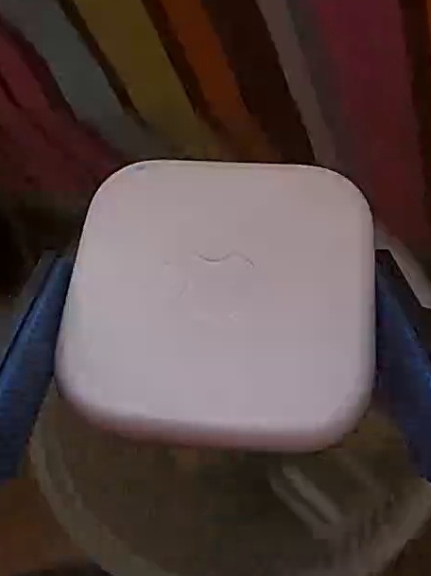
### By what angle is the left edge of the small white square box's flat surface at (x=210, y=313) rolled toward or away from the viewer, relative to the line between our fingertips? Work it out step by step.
Normal (right, down, forward): (-0.06, -0.32, -0.95)
Line between the fingertips: (1.00, 0.00, 0.00)
Result: 3° away.

